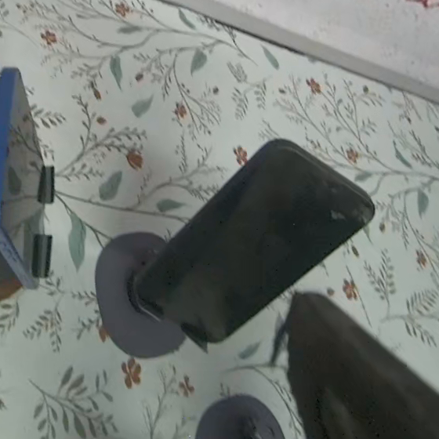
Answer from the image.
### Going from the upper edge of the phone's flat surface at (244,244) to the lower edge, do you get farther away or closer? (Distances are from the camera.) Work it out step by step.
Normal (right, down, forward): (0.02, 0.67, -0.75)
Result: Farther away.

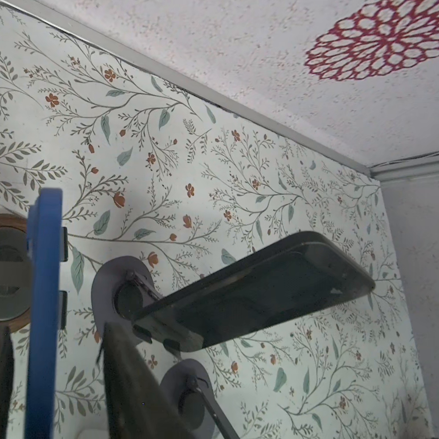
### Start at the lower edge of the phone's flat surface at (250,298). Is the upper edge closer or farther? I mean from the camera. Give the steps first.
Normal (right, down, forward): (0.19, 0.74, -0.65)
Result: Closer.

